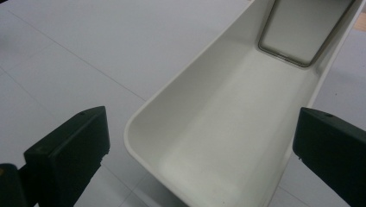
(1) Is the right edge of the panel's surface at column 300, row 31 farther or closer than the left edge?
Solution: Closer.
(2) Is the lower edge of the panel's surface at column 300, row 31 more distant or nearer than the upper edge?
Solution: More distant.
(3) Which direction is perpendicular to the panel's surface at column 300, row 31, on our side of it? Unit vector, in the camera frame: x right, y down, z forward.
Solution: x=-0.63, y=0.52, z=-0.57
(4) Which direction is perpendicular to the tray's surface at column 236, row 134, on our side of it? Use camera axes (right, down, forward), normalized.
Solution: x=-0.04, y=-0.52, z=-0.85
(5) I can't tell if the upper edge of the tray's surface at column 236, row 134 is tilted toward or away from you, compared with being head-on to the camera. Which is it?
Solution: Away from me.
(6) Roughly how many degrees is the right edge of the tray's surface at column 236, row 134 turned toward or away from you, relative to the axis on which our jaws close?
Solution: Toward me by 3 degrees.
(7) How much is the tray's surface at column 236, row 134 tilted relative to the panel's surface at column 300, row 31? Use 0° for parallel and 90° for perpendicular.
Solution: 76 degrees.
